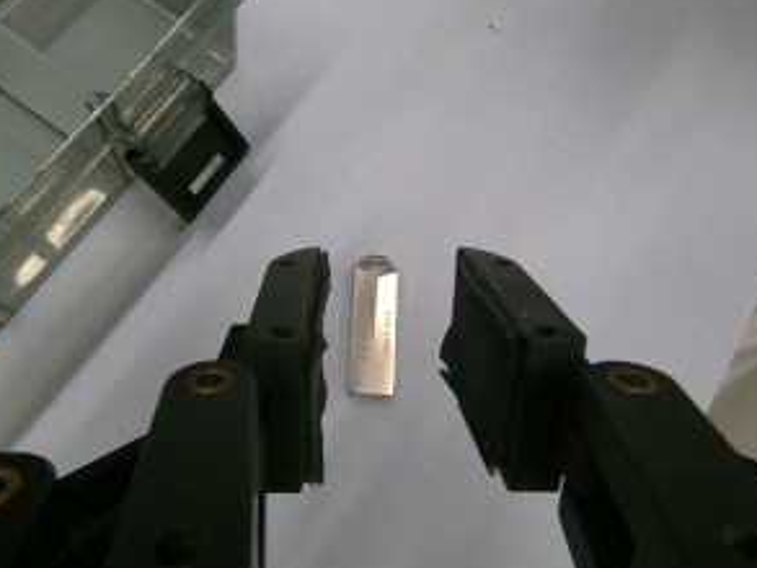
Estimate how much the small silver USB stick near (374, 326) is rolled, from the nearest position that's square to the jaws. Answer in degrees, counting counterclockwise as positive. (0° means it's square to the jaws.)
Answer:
-2
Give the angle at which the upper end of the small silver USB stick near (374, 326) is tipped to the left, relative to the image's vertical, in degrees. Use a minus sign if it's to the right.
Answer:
-2
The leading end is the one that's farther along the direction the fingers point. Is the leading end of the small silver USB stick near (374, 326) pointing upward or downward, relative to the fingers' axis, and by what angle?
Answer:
64 degrees upward
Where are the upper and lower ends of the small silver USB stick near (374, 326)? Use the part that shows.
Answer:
(376, 256) and (371, 396)
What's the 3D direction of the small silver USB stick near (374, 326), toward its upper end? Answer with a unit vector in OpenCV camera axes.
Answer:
x=0.03, y=-0.99, z=0.17
